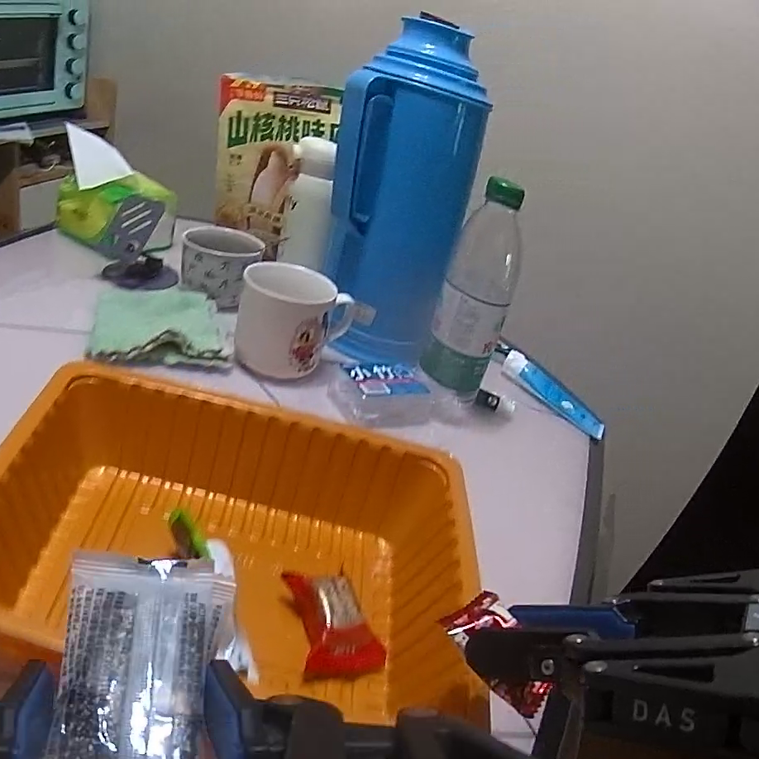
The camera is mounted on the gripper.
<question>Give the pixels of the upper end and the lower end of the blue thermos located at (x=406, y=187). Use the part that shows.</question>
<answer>(x=421, y=12) and (x=376, y=365)</answer>
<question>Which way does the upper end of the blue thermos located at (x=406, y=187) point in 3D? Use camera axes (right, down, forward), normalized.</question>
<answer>[0.21, -0.88, -0.42]</answer>
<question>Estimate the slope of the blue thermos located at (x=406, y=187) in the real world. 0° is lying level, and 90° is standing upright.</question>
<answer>84°</answer>
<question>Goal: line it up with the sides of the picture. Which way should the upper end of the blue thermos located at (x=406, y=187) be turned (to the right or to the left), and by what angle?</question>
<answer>turn it 7° to the left</answer>
